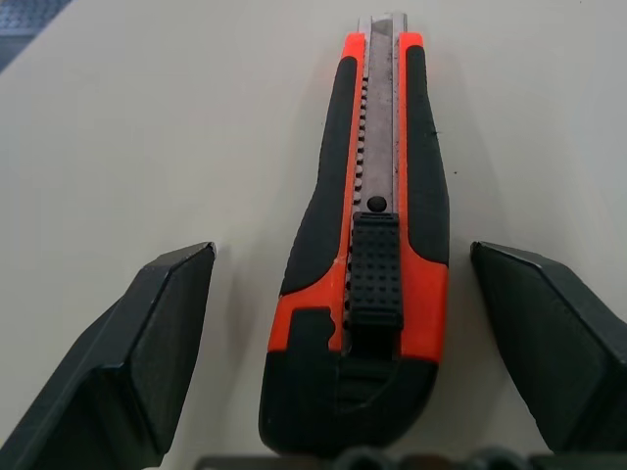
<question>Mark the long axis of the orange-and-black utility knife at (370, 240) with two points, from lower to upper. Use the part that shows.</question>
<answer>(345, 466) and (394, 13)</answer>
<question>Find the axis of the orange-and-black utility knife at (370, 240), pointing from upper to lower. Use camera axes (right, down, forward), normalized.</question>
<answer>[-0.17, 0.82, -0.54]</answer>
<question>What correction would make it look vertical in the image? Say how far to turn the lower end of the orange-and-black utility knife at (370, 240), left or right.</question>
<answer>turn it right by 6°</answer>
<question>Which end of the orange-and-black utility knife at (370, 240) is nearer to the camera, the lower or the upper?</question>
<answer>the lower end</answer>
